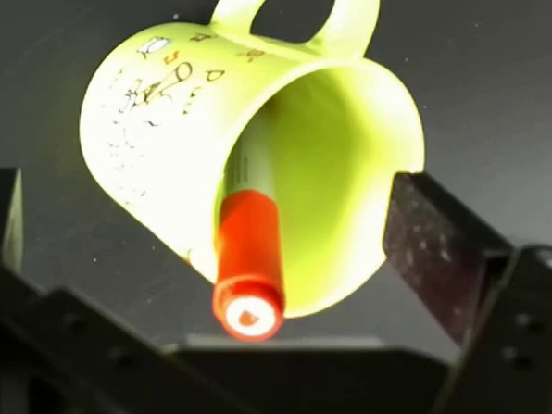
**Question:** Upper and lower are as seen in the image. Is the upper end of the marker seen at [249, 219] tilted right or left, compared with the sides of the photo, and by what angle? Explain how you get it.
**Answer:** Ends: upper [256, 104]; lower [243, 339]
Result: 3° right

